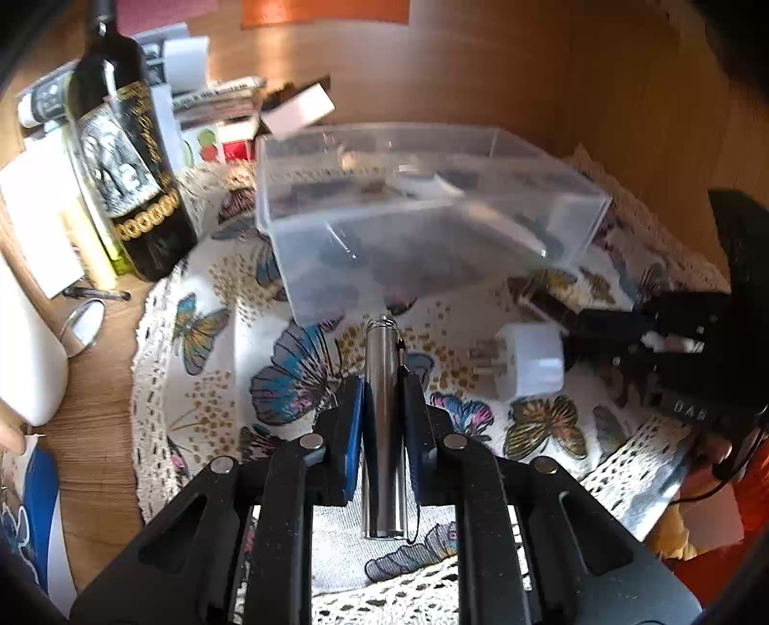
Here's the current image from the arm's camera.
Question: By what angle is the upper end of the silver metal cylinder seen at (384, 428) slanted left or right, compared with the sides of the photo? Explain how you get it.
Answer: Ends: upper (385, 315); lower (383, 538)
Result: 0 degrees

